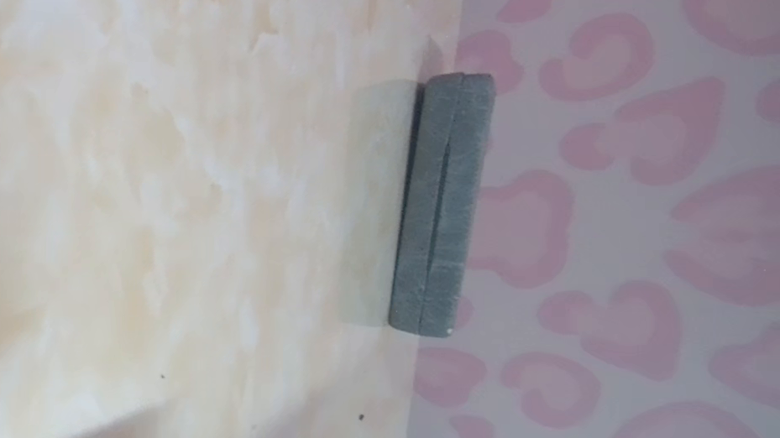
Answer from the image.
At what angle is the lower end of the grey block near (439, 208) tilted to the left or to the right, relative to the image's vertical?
9 degrees to the left.
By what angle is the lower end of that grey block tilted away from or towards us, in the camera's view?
2 degrees away from us.
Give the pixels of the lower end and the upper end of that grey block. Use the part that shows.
(418, 334) and (461, 73)
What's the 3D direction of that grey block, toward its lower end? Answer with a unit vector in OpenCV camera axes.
x=-0.10, y=0.99, z=0.05
